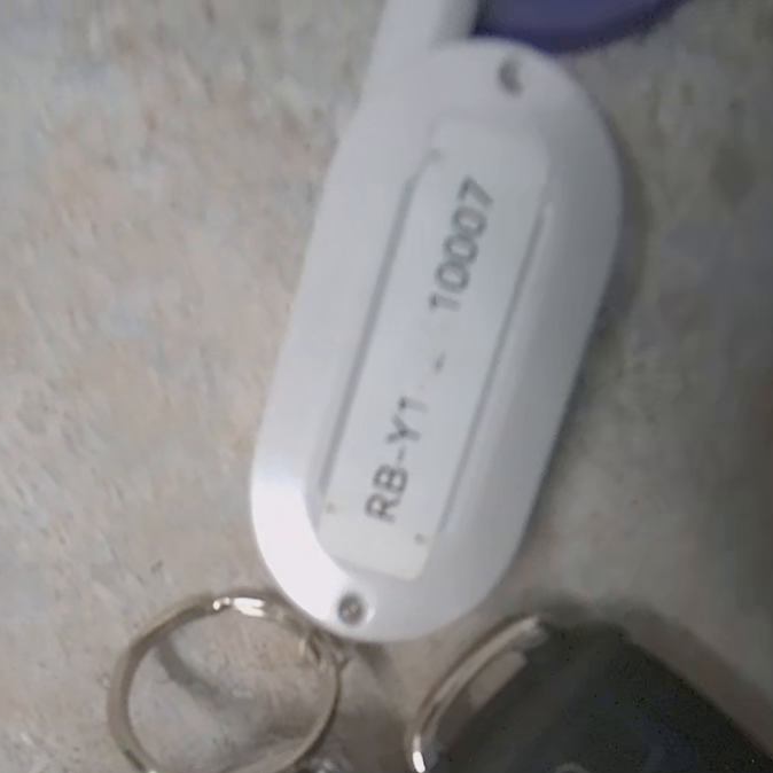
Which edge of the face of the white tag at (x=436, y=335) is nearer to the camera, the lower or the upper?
Lower.

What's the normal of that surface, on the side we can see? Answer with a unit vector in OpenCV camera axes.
[0.07, -0.22, -0.97]

